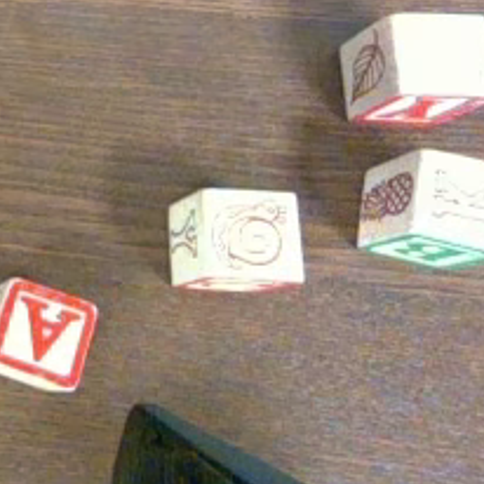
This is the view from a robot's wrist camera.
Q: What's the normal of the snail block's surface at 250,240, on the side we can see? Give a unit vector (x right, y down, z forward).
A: [0.41, -0.18, -0.90]
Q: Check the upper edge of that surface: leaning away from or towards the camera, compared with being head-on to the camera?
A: away from the camera
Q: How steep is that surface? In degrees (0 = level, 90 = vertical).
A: 3°
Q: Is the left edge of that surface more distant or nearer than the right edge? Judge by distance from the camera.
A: nearer
